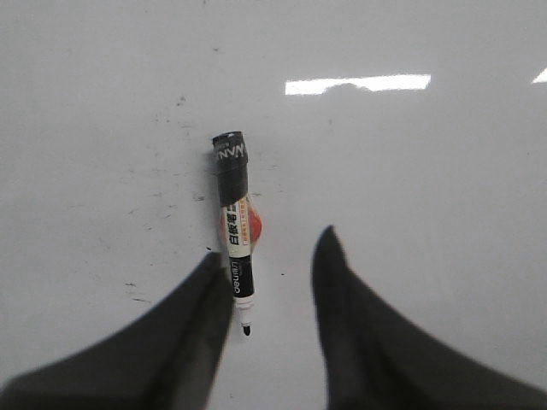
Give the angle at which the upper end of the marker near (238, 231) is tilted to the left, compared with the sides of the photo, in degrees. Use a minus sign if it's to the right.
5
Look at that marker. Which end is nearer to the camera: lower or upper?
The upper end.
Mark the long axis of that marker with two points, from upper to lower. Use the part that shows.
(230, 132) and (247, 335)
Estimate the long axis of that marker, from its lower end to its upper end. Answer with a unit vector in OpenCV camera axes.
[-0.07, -0.97, -0.21]
